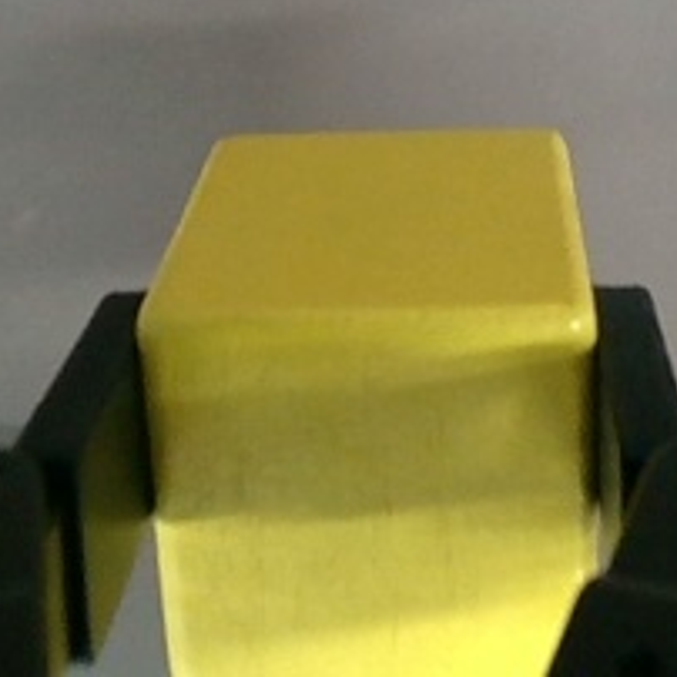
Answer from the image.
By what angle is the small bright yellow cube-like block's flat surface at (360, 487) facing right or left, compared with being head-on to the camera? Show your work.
Normal (right, down, forward): x=-0.10, y=0.49, z=-0.86
Result: Left by 6°.
